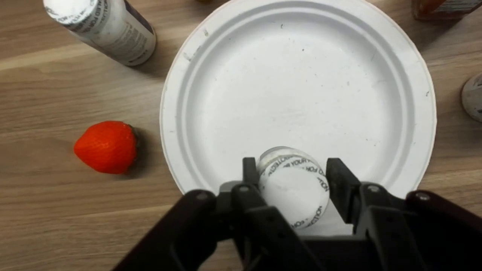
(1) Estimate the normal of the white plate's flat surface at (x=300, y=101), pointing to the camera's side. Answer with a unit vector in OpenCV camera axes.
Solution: x=-0.11, y=-0.03, z=-0.99
